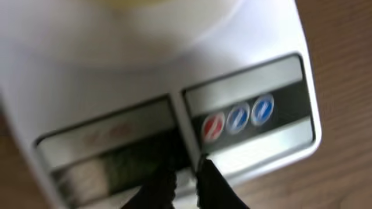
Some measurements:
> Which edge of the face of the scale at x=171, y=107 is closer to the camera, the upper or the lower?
The upper edge
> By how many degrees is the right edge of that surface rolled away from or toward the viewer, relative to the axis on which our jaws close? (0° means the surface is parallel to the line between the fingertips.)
Away from the viewer by 9°
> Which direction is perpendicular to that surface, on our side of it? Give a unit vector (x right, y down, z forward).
(0.14, 0.15, -0.98)
